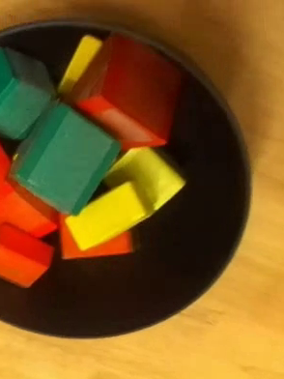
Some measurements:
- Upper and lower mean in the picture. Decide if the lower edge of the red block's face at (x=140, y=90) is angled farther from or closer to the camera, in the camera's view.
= closer to the camera
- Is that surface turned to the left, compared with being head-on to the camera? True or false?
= false
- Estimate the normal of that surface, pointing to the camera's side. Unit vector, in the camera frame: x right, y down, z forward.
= [0.66, -0.29, -0.69]
